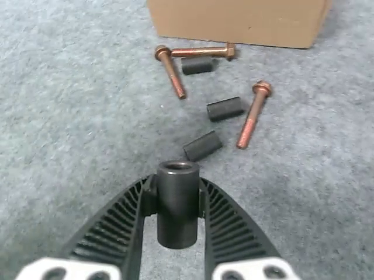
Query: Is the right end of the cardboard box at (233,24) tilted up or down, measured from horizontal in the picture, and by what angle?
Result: Down by 3°
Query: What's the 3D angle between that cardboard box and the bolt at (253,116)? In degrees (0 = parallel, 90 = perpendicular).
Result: 84°
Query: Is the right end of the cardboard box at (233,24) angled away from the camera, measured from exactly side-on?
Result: No
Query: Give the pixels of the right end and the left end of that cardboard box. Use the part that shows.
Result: (325,30) and (148,19)
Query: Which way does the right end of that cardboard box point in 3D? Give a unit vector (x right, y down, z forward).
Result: [0.93, 0.19, -0.32]
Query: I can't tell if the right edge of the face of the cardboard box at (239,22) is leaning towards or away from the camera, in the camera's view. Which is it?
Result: Towards
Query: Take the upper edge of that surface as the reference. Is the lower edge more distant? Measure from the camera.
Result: Yes
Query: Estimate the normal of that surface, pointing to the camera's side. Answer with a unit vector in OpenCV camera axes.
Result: [-0.31, 0.88, -0.36]
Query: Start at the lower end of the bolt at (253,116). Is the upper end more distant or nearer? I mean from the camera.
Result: More distant
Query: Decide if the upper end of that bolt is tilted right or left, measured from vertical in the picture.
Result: Right
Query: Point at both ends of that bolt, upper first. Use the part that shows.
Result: (266,81) and (240,149)
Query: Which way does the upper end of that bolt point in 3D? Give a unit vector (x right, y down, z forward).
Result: [0.39, -0.87, 0.31]
